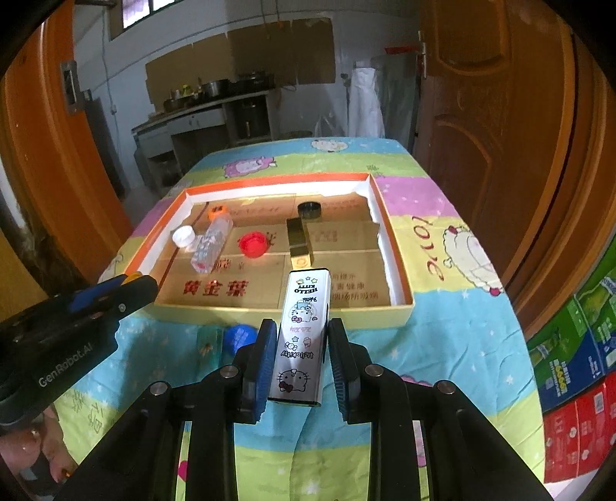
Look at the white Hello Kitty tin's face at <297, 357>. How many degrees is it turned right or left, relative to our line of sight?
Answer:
3 deg left
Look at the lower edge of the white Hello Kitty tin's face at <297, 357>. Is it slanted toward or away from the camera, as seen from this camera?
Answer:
Toward the camera
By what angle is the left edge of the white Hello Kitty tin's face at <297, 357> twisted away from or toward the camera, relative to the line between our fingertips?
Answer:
2 deg away from the camera
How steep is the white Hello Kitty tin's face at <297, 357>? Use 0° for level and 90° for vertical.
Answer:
11 deg
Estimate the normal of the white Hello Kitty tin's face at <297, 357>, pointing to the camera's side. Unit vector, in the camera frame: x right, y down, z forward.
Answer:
x=-0.02, y=-0.61, z=-0.79
